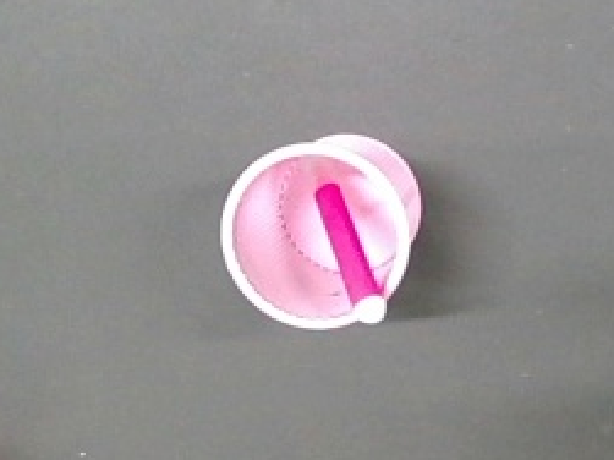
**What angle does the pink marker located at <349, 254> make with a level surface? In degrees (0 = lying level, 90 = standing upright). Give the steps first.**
Ends: lower <375, 323>; upper <323, 184>
Axis, upper to lower (right, down, forward): (0.23, 0.69, -0.69)
Up: (-0.21, 0.18, -0.96)
Result: 48°

